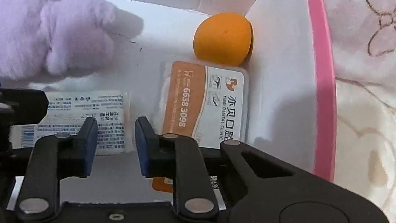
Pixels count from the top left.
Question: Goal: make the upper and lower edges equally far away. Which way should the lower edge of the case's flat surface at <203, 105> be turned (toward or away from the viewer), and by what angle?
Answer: Turn it away from the viewer by 16 degrees

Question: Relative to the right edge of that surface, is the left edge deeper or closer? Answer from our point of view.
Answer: Closer

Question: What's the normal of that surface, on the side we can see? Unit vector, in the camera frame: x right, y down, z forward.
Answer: (0.24, -0.24, -0.94)

